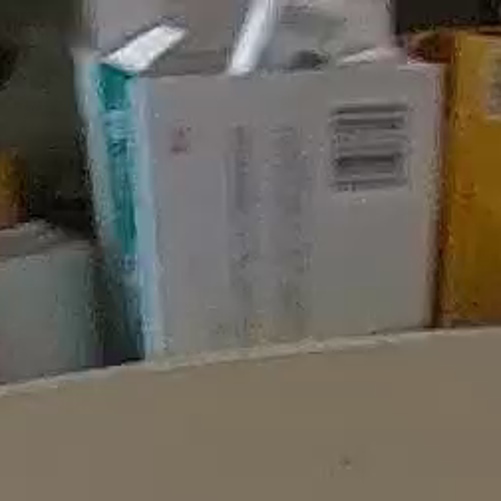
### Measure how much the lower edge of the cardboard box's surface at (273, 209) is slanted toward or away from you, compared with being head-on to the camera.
Away from me by 18 degrees

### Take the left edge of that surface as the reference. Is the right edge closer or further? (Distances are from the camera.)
Further

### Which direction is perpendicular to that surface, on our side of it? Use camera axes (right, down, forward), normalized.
x=0.26, y=0.33, z=-0.91

